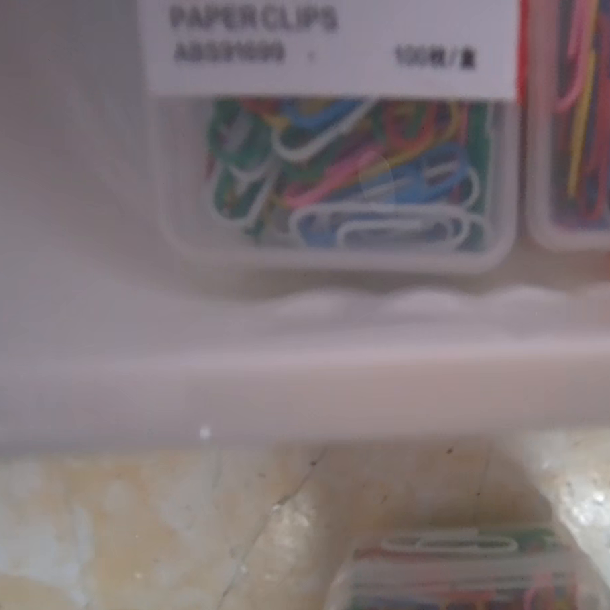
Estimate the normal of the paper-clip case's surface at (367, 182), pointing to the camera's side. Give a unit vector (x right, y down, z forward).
[-0.25, 0.35, -0.90]
